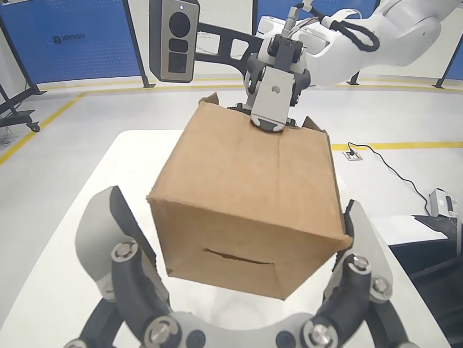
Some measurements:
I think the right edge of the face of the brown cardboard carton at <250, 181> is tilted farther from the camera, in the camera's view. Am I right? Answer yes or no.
Yes
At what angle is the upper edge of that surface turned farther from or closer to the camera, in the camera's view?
Farther by 38 degrees
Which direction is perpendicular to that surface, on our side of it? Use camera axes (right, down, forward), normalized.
x=0.10, y=-0.64, z=-0.76
